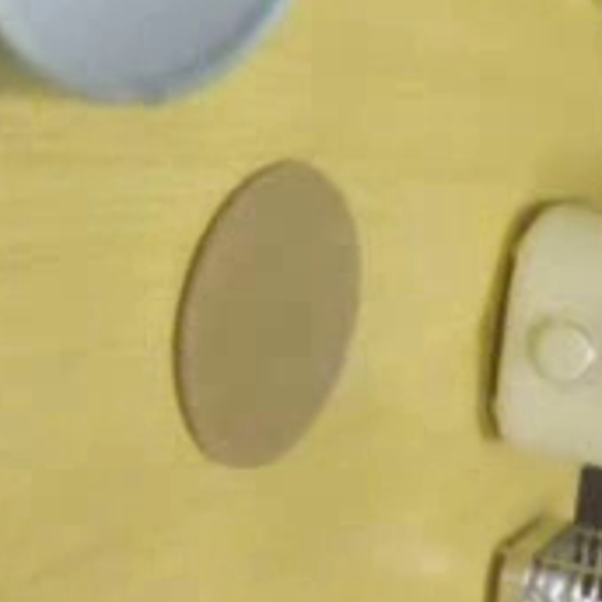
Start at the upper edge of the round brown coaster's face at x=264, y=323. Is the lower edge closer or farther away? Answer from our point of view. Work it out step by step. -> Normal (right, down, forward): (0.87, 0.17, -0.47)
Result: farther away
